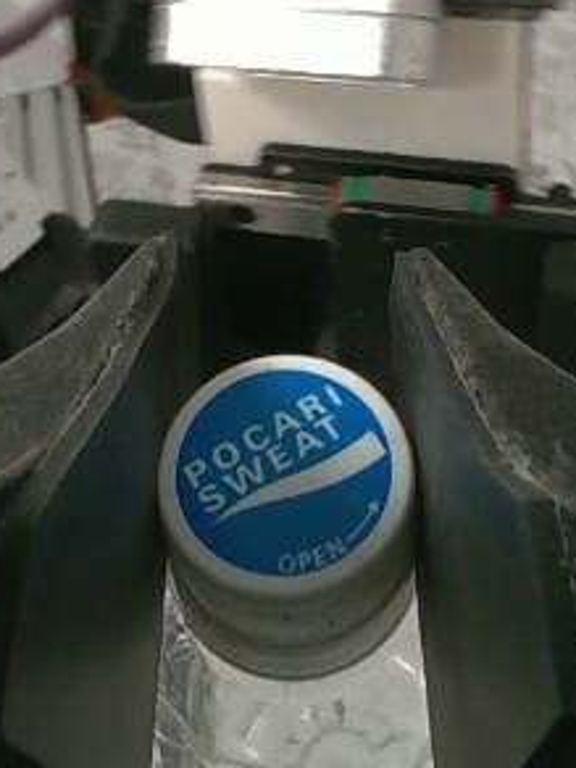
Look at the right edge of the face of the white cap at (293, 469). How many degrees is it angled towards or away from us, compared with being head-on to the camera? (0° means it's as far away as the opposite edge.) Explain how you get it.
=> Normal (right, down, forward): [-0.10, -0.43, -0.90]
Result: Towards by 6°
